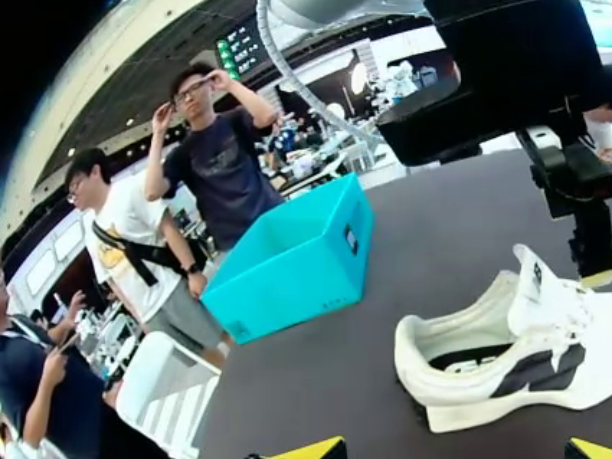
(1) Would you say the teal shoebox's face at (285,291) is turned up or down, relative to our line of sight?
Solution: Down.
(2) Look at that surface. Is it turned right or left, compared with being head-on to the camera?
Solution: Left.
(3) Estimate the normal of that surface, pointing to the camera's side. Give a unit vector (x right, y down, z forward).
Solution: x=-0.22, y=0.45, z=-0.87
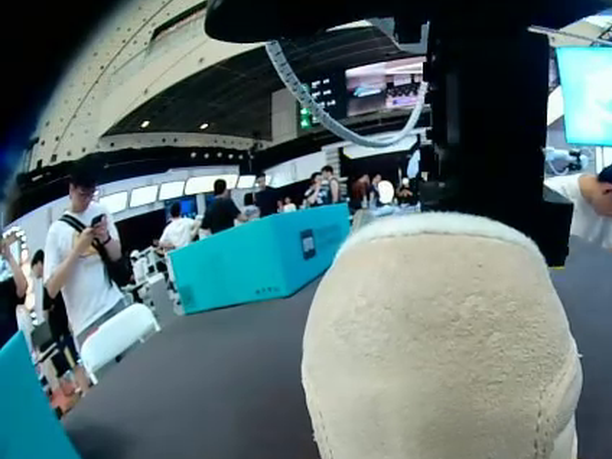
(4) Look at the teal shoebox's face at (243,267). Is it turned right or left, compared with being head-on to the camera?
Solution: Left.
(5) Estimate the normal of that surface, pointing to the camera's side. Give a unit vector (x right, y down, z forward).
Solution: x=-0.44, y=0.14, z=-0.89
